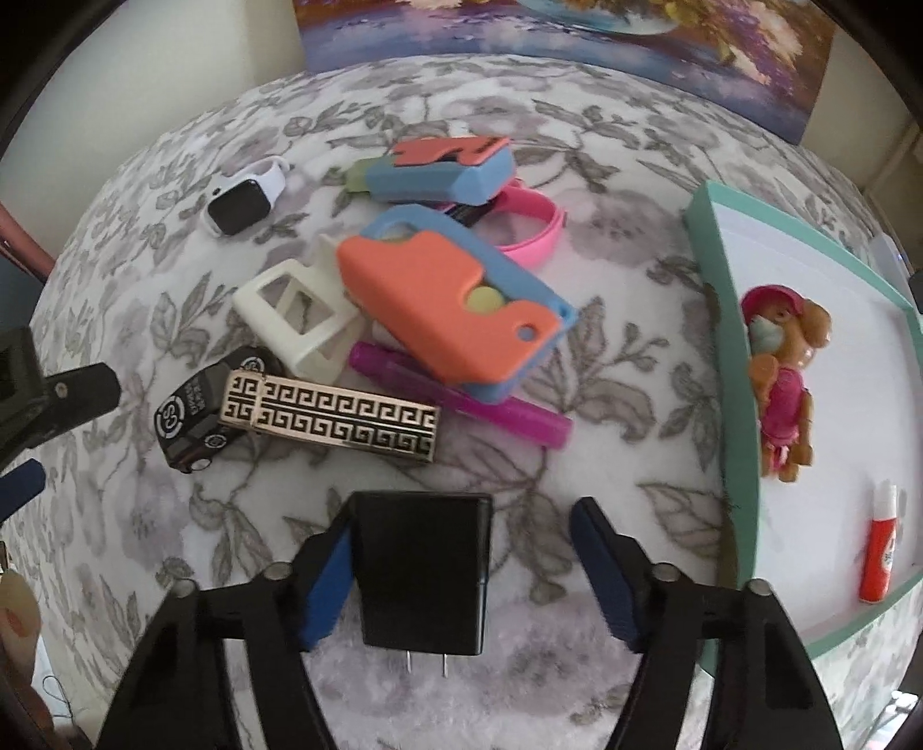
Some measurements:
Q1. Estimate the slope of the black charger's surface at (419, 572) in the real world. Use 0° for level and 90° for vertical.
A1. 10°

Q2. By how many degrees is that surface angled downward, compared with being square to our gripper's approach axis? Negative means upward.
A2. -20

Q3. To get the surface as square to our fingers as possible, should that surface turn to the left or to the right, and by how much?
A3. turn it 3° right

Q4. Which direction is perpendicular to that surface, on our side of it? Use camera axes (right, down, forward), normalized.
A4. [-0.07, -0.17, -0.98]

